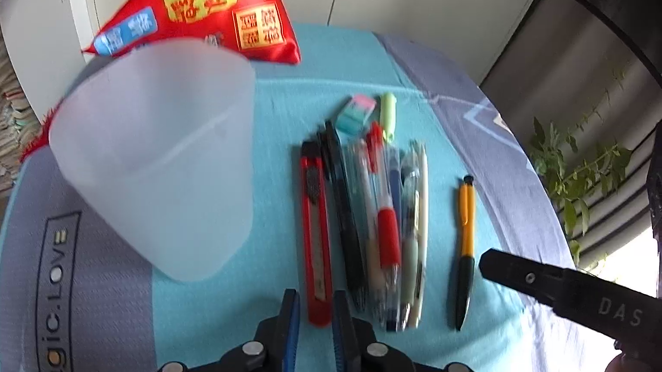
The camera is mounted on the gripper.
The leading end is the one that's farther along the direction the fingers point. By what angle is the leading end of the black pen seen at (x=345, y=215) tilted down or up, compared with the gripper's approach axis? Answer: 49 deg up
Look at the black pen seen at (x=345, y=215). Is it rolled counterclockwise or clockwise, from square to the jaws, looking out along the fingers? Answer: counterclockwise
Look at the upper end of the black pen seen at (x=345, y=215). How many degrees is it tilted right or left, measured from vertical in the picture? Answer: 10 deg left
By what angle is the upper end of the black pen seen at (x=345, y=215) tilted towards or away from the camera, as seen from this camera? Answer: 32 deg away
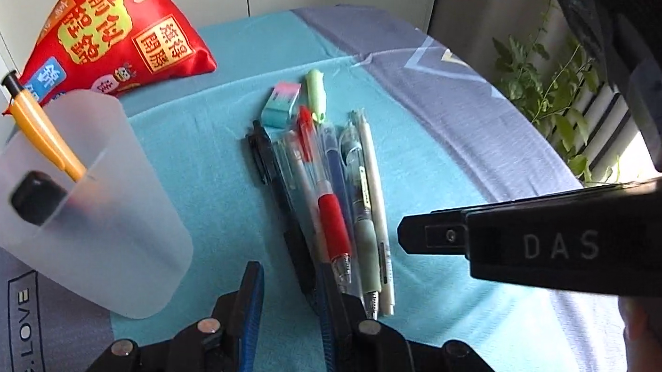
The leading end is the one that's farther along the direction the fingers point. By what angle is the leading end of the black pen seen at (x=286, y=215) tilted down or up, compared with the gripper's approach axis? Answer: 40 deg up
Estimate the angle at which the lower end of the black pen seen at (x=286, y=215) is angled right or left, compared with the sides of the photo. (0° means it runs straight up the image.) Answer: 19 deg right
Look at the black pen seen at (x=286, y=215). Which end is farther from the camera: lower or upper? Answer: upper
